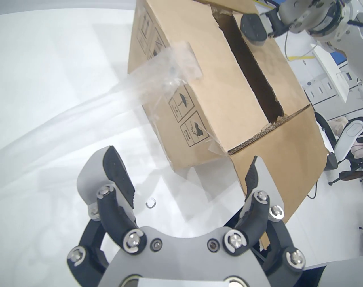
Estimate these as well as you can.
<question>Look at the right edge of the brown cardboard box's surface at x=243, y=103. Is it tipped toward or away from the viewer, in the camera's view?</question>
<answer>away from the viewer</answer>
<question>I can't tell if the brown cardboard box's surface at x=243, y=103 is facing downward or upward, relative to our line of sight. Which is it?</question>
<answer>upward</answer>
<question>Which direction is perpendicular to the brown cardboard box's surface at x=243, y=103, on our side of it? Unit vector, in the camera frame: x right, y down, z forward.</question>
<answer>[0.40, -0.28, -0.87]</answer>
